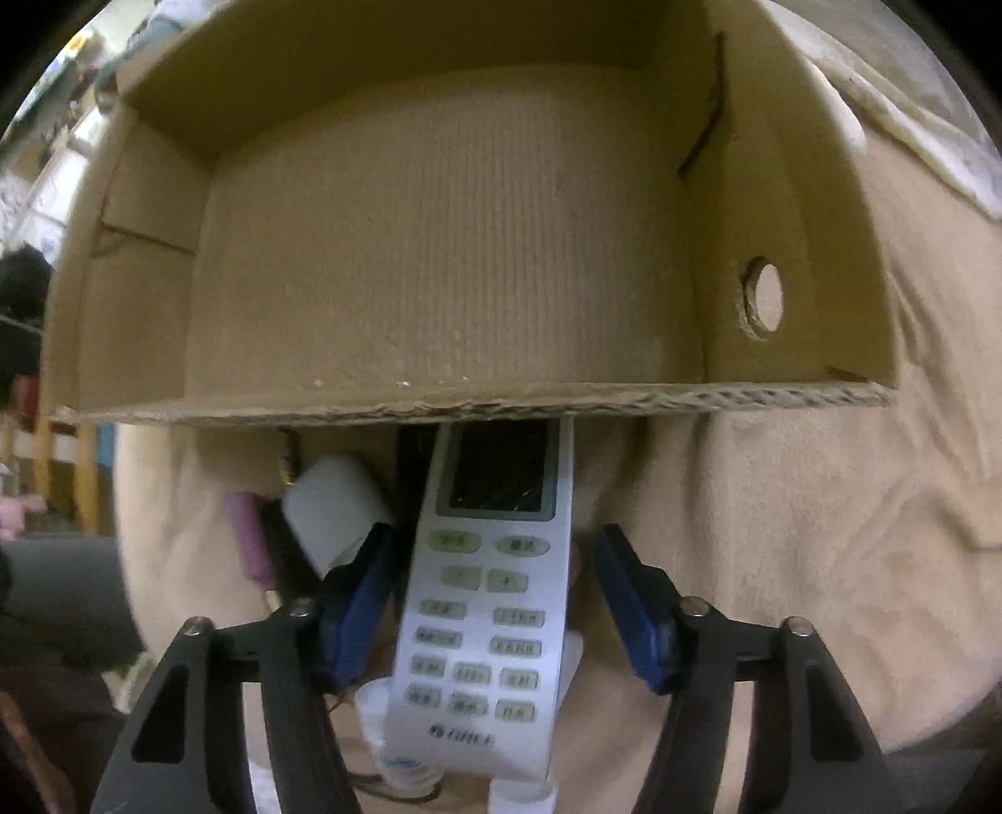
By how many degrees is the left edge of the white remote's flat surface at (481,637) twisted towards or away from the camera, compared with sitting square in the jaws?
5° away from the camera.
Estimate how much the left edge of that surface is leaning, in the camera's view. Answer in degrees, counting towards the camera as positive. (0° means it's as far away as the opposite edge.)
-7
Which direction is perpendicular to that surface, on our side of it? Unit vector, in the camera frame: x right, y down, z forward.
(-0.07, -0.66, -0.75)
